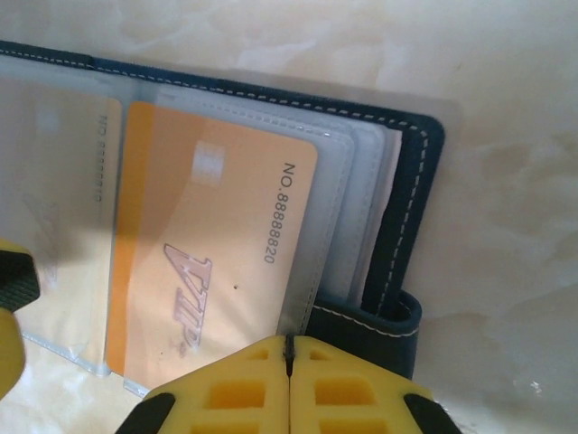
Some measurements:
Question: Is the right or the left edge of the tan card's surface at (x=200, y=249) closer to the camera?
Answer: Right

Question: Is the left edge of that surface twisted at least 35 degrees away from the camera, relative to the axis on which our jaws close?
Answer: No

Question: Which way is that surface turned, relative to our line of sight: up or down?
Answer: Down

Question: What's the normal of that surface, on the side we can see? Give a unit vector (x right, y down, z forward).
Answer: x=-0.35, y=0.17, z=-0.92

